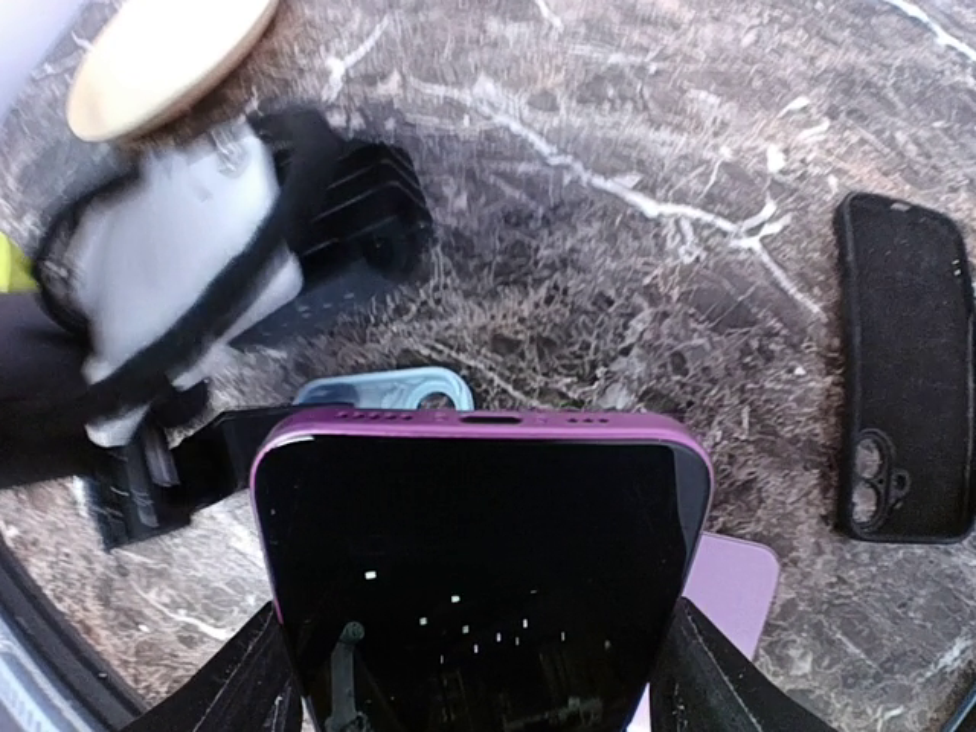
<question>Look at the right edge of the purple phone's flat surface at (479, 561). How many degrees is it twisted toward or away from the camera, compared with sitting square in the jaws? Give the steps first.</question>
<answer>Normal (right, down, forward): [0.04, 0.26, -0.96]
Line between the fingertips: [1.00, -0.01, 0.02]
Result: Away from the camera by 1°</answer>
